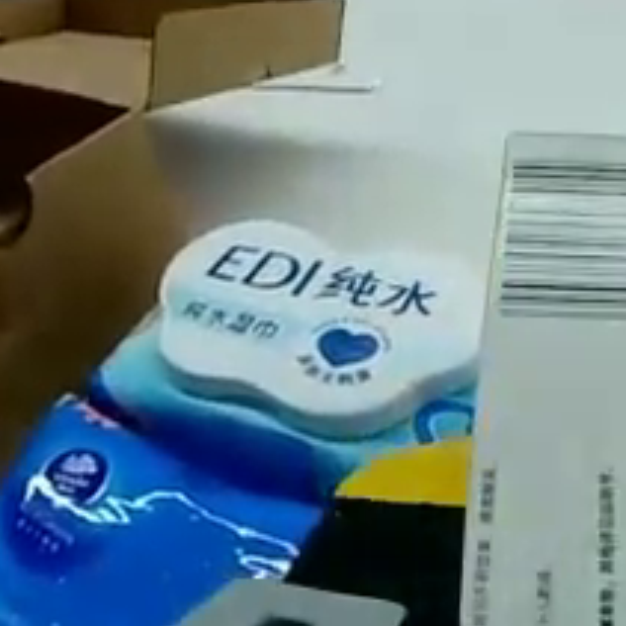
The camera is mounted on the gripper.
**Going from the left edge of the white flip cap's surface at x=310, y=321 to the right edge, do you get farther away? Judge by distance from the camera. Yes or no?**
No.

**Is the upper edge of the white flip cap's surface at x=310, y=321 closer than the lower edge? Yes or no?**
No.

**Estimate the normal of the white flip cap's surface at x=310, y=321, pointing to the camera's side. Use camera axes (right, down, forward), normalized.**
[-0.17, -0.75, -0.64]

